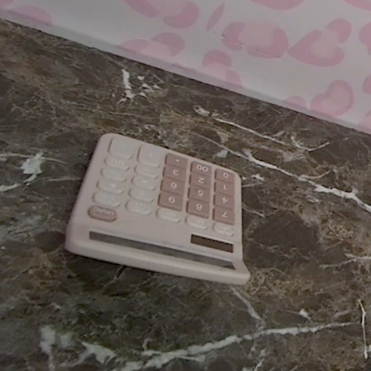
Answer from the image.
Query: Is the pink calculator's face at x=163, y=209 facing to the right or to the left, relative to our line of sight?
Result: Right
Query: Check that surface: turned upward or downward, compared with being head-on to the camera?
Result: Up
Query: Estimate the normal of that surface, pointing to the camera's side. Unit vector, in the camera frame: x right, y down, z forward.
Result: [0.40, -0.73, -0.56]
